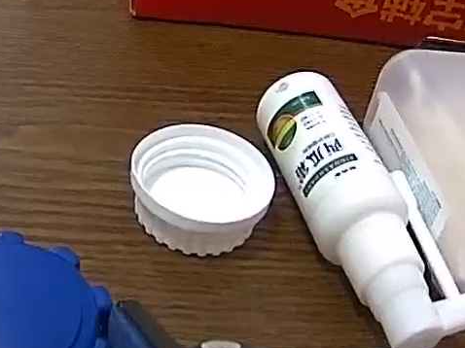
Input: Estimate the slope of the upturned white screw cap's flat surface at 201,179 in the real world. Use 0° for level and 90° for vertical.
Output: 9 deg.
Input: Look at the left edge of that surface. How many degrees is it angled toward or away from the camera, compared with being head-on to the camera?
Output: Toward the camera by 8 deg.
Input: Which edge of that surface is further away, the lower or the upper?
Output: The upper edge.
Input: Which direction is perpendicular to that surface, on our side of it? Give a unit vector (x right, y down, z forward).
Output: x=0.14, y=-0.64, z=-0.76
